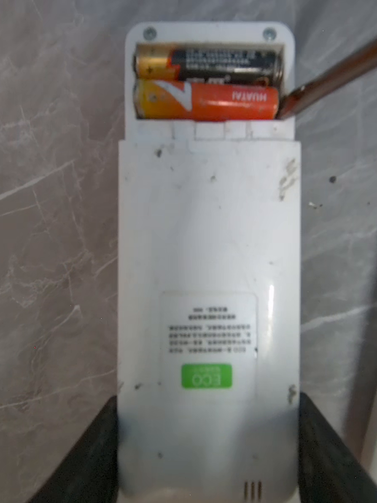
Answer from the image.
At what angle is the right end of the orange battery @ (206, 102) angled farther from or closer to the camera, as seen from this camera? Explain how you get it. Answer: Ends: right (278, 105); left (134, 99)
Axis, left to right (right, down, forward): [1.00, 0.03, -0.07]
Result: 1° closer.
